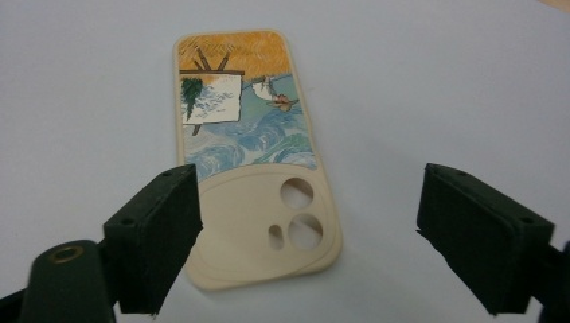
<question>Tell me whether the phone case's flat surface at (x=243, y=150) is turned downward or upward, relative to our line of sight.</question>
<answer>up</answer>
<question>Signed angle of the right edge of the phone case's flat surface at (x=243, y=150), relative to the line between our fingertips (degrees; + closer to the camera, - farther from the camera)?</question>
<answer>-5</answer>
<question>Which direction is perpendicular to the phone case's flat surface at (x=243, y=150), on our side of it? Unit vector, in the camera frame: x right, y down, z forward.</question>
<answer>x=0.09, y=-0.42, z=-0.90</answer>
